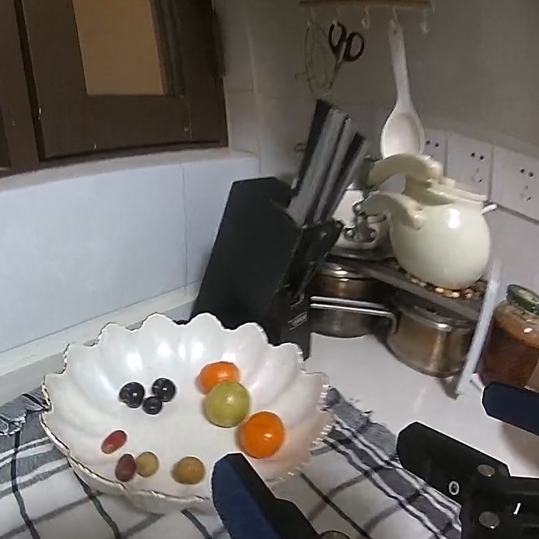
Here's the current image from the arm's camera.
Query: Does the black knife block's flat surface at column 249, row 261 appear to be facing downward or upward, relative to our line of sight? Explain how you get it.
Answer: Normal (right, down, forward): (-0.59, 0.21, -0.78)
Result: Downward.
